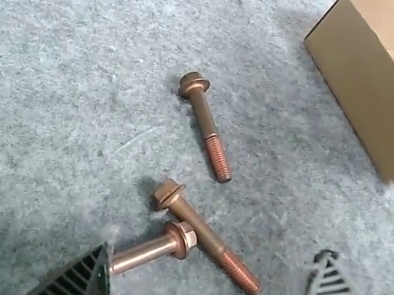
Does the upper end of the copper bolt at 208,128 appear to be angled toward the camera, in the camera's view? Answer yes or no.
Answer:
No.
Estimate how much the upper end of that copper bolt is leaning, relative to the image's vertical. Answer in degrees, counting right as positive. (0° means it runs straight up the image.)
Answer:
-19
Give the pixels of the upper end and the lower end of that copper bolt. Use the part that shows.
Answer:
188,73 and 226,182
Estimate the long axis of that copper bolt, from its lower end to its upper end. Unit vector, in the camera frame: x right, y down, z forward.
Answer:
(-0.29, -0.85, 0.44)
